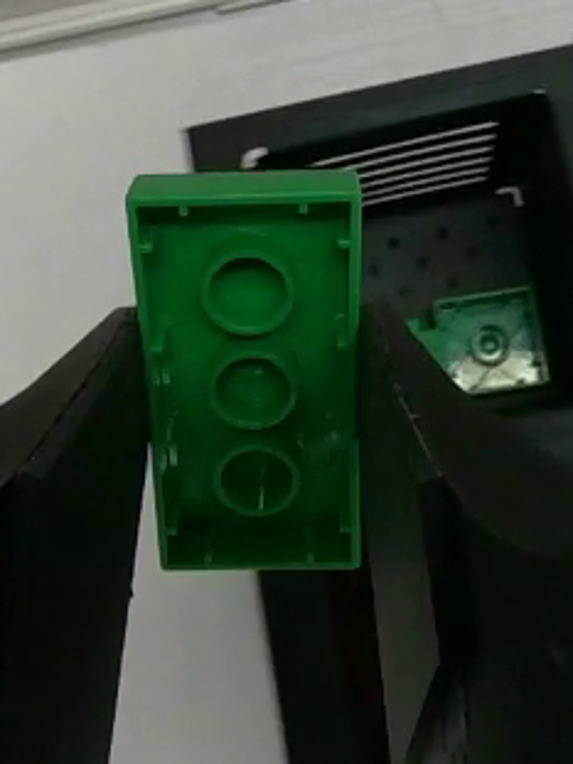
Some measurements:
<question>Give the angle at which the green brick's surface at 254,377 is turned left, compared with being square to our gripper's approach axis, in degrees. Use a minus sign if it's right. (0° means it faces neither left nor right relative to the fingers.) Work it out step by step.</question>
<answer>Normal (right, down, forward): [0.03, 0.48, -0.88]
Fingers: [0.00, -0.87, 0.49]
Result: -3</answer>
